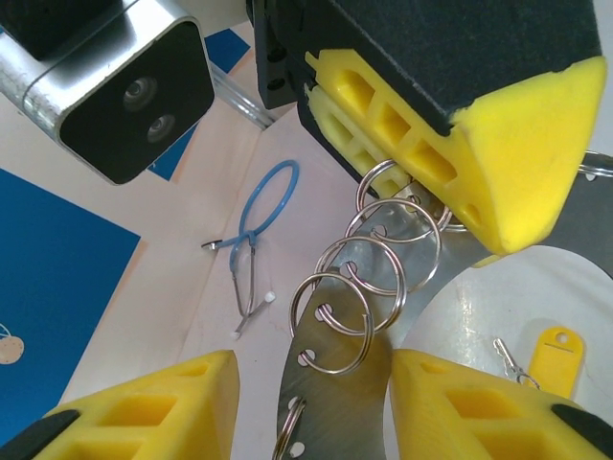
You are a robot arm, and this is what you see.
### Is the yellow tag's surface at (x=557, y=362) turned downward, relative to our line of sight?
nope

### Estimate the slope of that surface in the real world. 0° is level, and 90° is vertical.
3°

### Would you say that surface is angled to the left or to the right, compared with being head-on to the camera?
to the left

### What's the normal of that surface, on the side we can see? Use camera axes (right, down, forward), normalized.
[-0.72, -0.51, -0.47]

